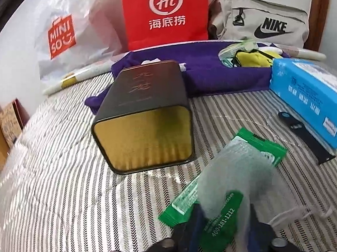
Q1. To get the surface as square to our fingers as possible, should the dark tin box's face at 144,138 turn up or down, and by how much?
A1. Turn it 35 degrees up.

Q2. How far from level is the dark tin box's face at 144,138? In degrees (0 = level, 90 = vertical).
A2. 89 degrees.

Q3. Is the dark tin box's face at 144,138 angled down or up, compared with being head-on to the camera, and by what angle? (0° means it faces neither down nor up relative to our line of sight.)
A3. 40 degrees down.

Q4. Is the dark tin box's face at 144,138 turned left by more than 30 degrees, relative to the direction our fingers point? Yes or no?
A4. No.

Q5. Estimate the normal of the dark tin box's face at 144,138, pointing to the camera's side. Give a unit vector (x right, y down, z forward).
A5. [0.06, 0.59, -0.80]

